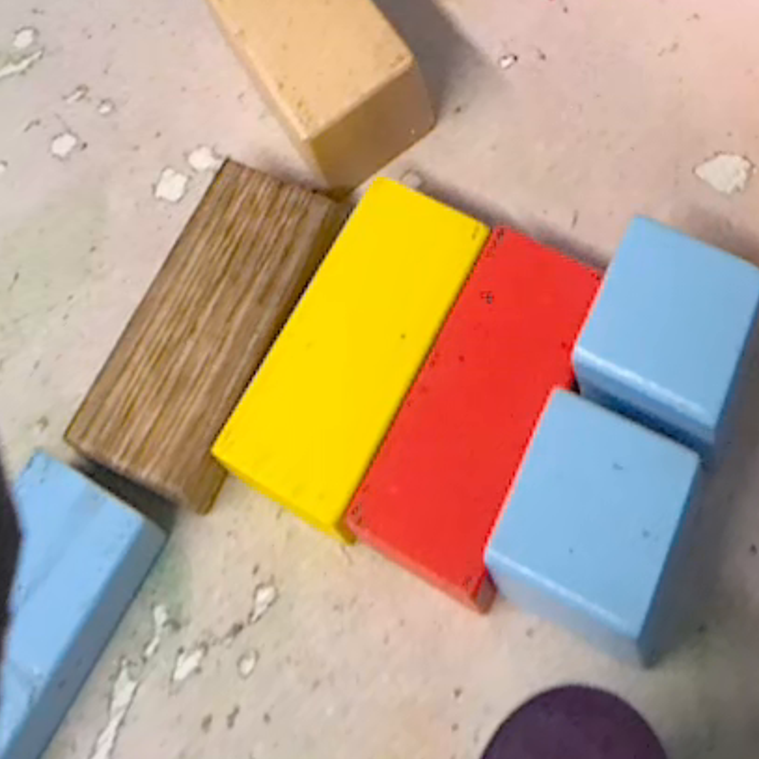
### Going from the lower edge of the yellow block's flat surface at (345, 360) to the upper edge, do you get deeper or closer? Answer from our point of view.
Deeper

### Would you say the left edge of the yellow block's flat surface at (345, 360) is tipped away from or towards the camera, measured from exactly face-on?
Away from the camera

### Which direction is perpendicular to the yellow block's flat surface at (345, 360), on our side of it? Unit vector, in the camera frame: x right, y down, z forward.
(-0.16, -0.31, -0.94)

